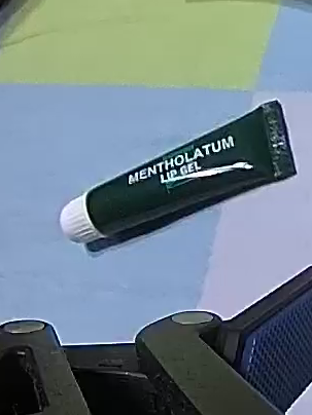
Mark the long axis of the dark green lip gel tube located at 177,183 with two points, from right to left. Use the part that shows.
292,130 and 65,236

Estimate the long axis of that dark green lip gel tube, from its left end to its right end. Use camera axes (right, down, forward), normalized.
(0.84, -0.38, -0.38)

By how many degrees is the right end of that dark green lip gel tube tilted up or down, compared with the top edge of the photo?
Up by 25°.

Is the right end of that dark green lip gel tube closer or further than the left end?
Closer.

